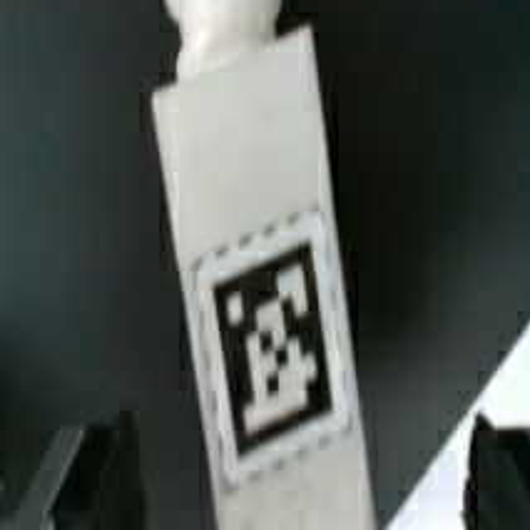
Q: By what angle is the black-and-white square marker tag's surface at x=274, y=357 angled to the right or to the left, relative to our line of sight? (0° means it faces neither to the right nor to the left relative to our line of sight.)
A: right by 3°
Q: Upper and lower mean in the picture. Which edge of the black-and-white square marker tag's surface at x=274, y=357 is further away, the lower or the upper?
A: lower
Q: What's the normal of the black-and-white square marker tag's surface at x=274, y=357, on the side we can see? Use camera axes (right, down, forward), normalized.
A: [0.02, 0.12, -0.99]
